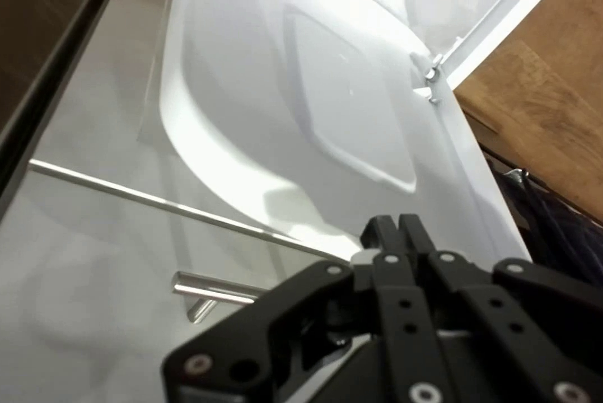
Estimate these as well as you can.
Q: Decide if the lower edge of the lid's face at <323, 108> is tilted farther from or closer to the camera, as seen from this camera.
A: closer to the camera
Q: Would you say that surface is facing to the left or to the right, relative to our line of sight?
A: to the right
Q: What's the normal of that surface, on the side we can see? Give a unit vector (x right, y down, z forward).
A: (0.56, -0.53, -0.64)
